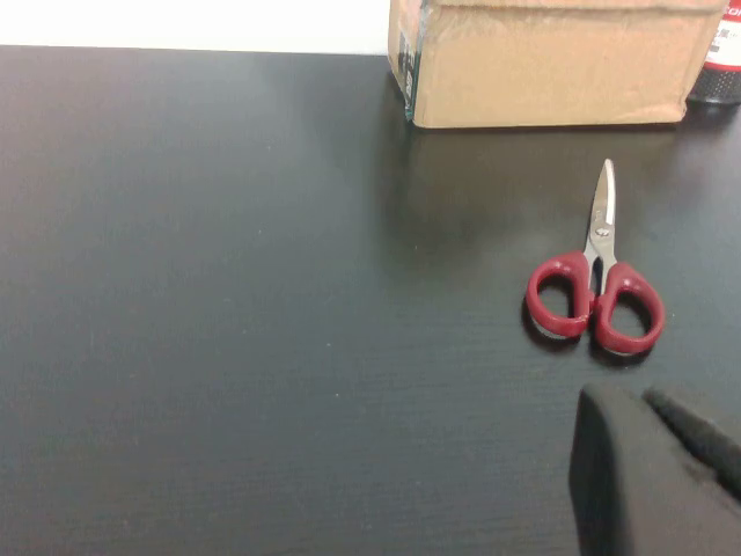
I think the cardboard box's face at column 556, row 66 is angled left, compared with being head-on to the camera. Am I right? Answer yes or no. No.
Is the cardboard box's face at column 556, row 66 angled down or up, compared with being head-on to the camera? Down.
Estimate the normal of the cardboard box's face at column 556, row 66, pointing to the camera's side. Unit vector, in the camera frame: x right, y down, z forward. [0.17, 0.69, -0.70]
